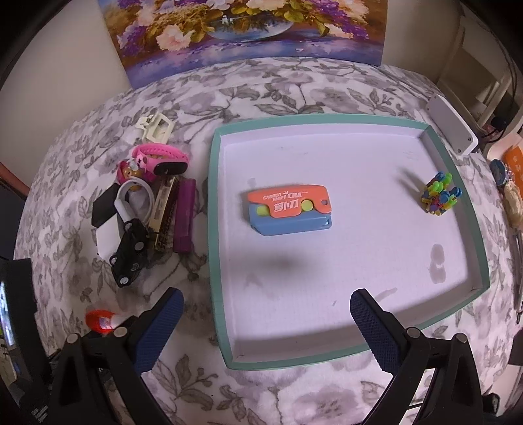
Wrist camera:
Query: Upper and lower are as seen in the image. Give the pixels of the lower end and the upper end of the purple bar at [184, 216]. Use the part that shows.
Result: [181, 253] and [188, 178]
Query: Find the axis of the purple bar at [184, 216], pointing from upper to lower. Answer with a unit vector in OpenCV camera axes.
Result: x=0.05, y=0.92, z=-0.39
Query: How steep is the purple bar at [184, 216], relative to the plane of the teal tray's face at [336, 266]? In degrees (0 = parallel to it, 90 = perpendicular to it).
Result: 0 degrees
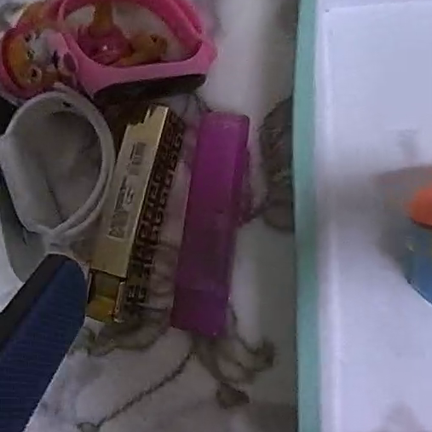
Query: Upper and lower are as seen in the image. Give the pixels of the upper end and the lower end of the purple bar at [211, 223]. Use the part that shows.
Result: [230, 112] and [194, 334]
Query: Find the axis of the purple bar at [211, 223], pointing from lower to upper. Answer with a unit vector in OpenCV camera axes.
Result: x=0.16, y=-0.97, z=0.15
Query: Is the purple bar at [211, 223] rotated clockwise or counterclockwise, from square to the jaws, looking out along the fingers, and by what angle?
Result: 9 degrees CW
